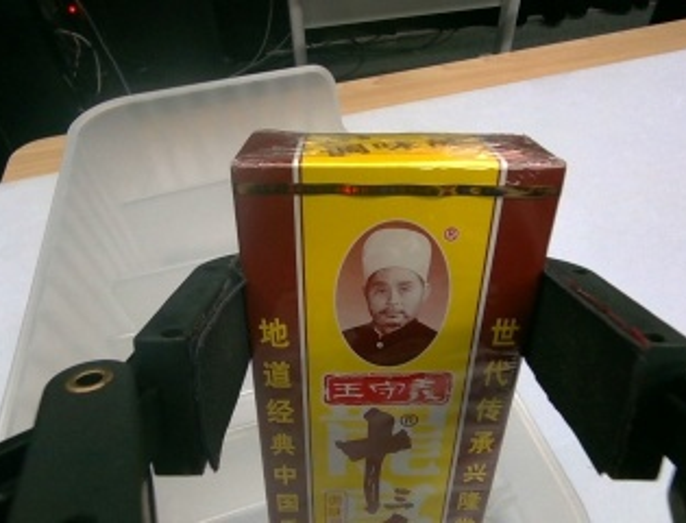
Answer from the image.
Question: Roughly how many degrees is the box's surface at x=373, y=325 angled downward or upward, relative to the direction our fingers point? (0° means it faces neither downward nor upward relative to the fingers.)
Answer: 4° down

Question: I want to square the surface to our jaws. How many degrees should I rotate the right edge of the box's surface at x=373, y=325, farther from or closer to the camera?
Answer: turn it 1° closer to the camera

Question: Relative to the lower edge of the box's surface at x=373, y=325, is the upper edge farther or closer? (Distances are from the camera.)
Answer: closer

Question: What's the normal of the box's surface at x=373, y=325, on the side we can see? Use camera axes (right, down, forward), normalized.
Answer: [0.01, 0.38, -0.93]

